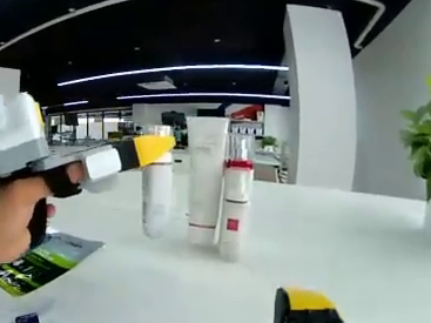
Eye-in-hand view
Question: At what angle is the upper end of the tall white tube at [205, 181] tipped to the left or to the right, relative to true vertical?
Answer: Left by 1°

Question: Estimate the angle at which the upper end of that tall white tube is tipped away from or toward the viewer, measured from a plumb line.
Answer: Away by 3°

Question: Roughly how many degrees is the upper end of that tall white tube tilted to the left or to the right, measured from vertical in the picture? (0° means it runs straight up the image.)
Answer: Right by 2°

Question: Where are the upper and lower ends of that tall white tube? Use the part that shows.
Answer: [206, 117] and [201, 245]

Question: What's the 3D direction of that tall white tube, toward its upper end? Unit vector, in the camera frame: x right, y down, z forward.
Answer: x=0.03, y=-1.00, z=-0.03

